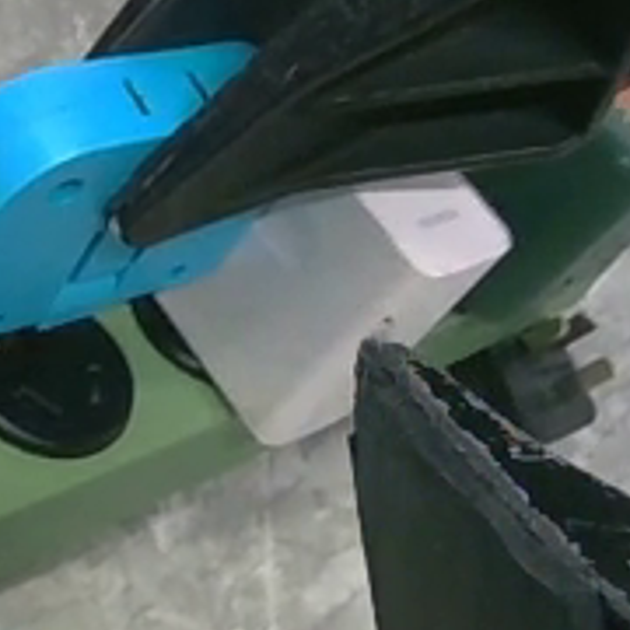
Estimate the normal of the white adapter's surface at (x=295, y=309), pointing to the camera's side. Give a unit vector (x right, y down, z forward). x=-0.62, y=0.28, z=-0.73
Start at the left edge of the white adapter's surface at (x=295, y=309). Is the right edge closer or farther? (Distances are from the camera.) Closer.
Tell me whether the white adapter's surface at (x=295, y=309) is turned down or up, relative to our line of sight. Down.
